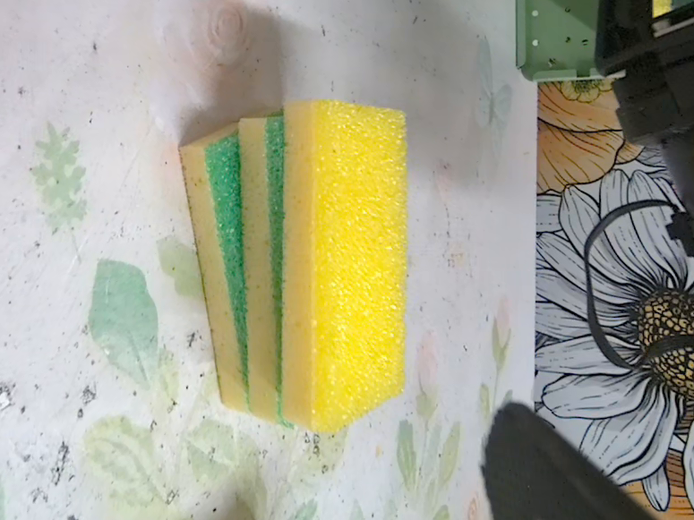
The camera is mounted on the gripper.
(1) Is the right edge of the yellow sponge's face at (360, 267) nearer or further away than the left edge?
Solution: further away
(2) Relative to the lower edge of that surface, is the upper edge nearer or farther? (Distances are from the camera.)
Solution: nearer
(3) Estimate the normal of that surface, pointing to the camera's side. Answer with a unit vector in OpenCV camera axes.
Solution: (0.86, 0.09, -0.51)
